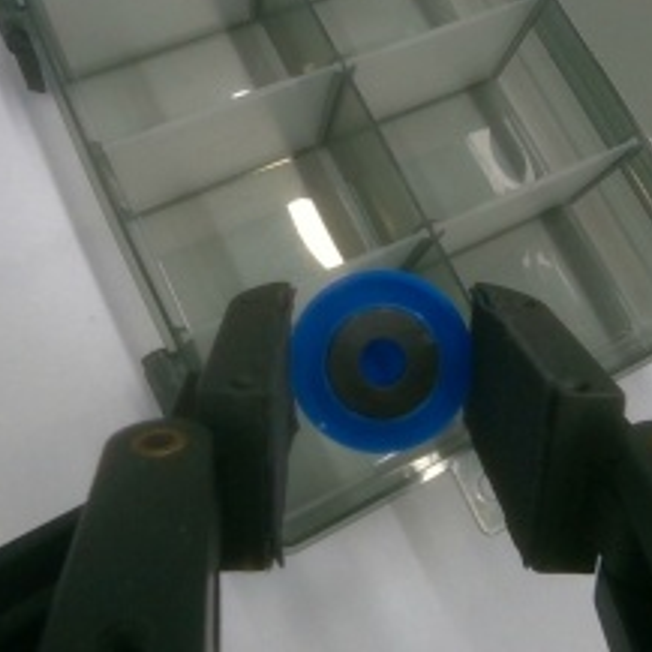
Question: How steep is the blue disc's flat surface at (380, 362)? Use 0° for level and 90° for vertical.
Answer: 17°

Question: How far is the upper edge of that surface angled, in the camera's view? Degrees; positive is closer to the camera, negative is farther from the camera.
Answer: 5

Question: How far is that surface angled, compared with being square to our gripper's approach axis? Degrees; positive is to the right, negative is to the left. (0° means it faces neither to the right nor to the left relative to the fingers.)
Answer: -4

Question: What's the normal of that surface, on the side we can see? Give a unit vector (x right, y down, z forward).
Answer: (-0.05, 0.03, -1.00)

